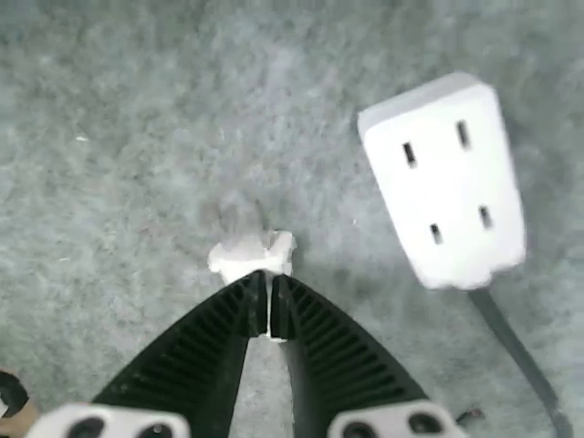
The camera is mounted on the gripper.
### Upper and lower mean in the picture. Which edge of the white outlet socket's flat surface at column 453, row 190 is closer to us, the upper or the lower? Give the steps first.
Normal (right, down, forward): [-0.09, 0.44, -0.89]
Result: Upper.

